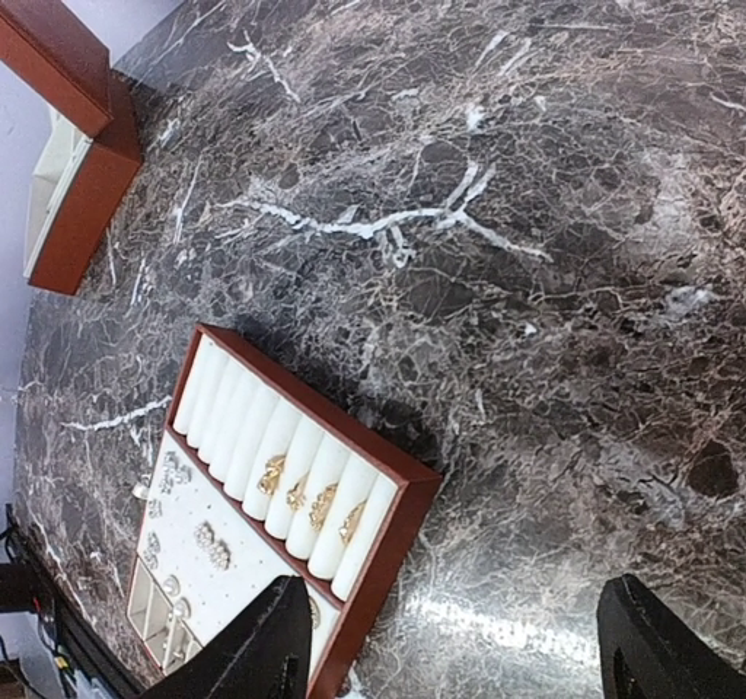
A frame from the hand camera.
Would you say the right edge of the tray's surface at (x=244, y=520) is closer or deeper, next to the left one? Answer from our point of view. Closer
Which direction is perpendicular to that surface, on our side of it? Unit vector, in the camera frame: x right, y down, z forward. (-0.61, -0.17, -0.78)
